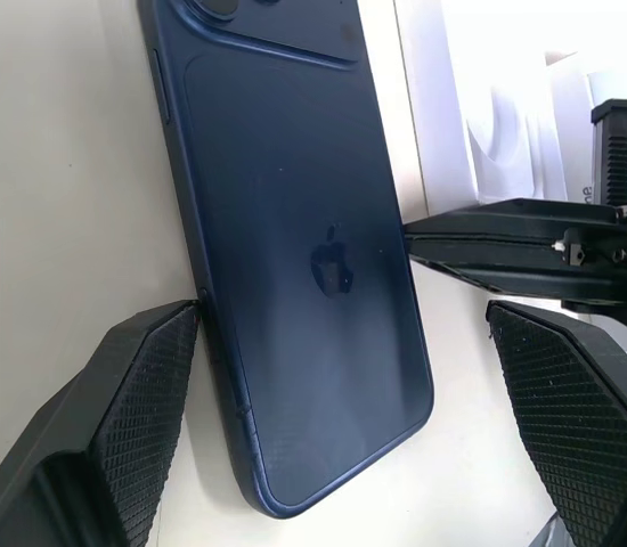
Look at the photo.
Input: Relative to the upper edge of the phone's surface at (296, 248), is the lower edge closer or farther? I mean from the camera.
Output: closer
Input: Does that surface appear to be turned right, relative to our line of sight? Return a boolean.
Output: true
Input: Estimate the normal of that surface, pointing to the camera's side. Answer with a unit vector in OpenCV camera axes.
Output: (0.69, -0.12, -0.72)
